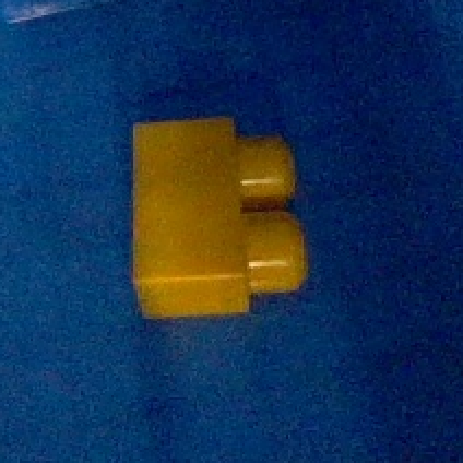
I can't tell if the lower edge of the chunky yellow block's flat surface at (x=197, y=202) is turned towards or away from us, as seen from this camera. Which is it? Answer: towards
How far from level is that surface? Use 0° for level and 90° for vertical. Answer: 5 degrees
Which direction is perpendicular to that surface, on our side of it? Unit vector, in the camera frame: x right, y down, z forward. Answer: [0.01, -0.46, -0.89]
